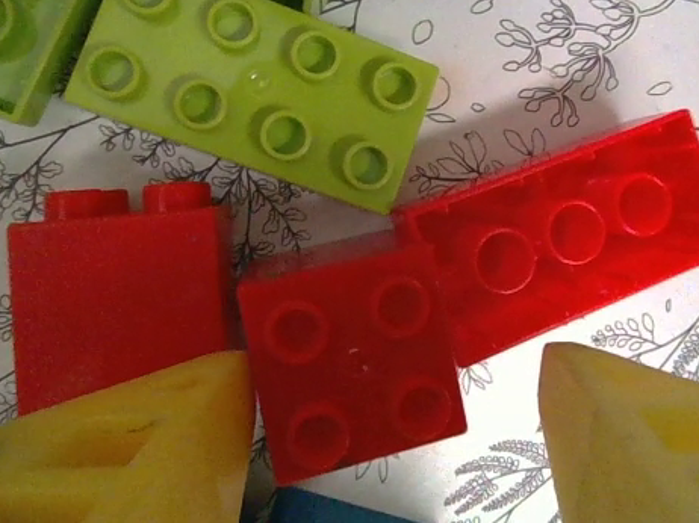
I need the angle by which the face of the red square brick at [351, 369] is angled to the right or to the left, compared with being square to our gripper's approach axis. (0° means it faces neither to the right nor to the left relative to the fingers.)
13° to the right.

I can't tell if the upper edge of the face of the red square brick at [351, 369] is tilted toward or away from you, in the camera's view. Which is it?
Toward me.

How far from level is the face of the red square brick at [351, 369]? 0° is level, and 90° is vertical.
3°.

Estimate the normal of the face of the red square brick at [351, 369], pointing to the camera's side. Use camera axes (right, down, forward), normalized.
(0.13, 0.16, -0.98)

